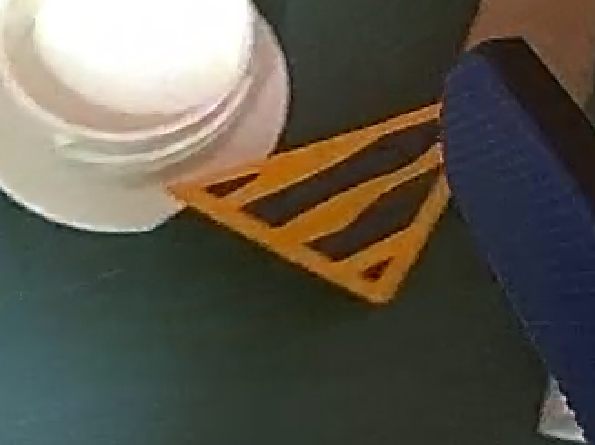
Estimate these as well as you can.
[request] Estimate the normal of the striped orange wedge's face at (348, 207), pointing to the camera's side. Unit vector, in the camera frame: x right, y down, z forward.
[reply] x=-0.03, y=-0.11, z=-0.99
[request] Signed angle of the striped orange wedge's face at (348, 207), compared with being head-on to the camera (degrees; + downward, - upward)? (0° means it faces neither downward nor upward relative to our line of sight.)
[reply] -7
